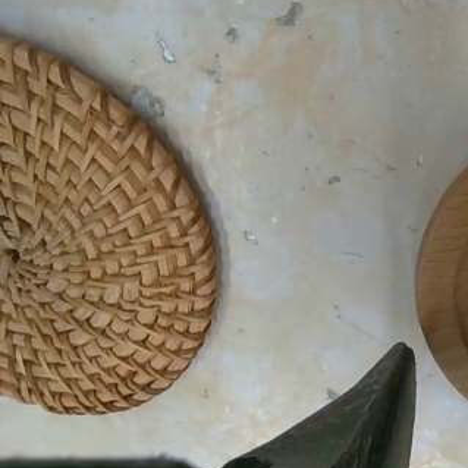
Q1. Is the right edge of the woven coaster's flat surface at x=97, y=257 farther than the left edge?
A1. No

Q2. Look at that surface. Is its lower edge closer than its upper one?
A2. No

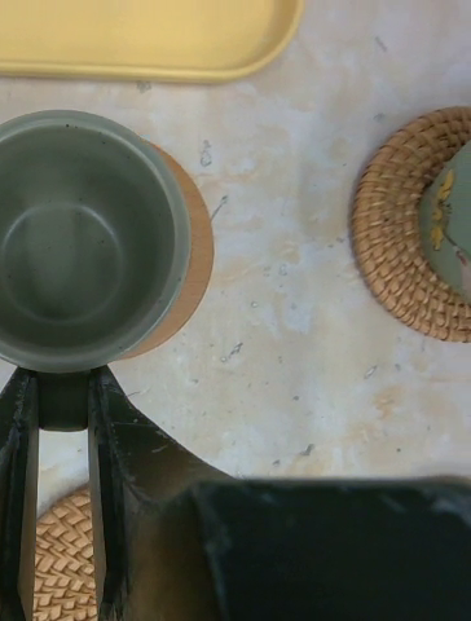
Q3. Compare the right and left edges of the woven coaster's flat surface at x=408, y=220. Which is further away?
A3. Right

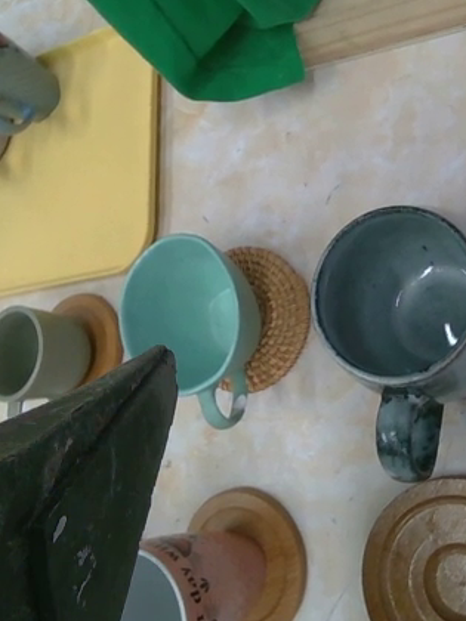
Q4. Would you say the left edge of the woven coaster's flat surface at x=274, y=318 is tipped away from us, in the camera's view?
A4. Yes

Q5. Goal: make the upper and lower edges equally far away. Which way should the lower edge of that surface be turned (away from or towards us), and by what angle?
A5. Turn it away from us by 7°

